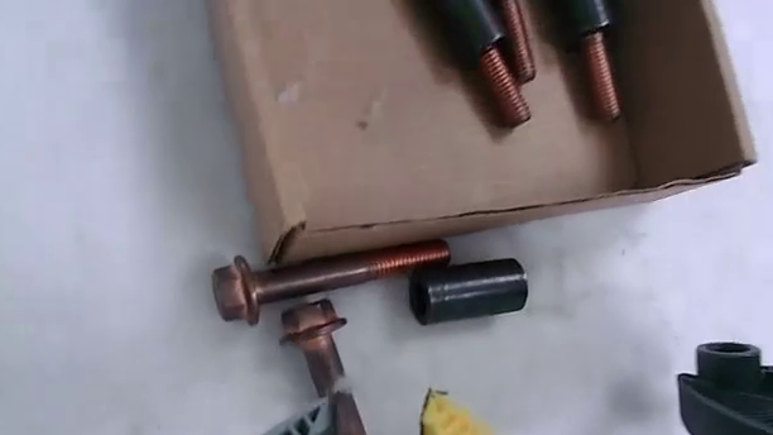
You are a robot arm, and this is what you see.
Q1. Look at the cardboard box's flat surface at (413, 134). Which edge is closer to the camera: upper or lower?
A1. The lower edge.

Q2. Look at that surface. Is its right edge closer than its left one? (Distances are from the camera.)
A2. No.

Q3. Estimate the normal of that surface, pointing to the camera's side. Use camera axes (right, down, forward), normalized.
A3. [0.34, -0.26, -0.90]

